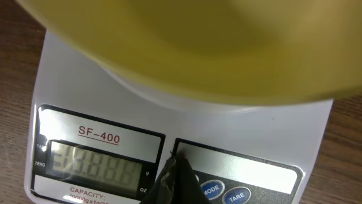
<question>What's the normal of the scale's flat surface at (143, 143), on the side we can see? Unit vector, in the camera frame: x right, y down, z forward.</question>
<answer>[-0.05, 0.15, -0.99]</answer>
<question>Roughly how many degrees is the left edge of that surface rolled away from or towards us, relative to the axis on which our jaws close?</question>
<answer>away by 3 degrees</answer>
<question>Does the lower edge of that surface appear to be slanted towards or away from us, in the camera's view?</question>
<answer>away</answer>
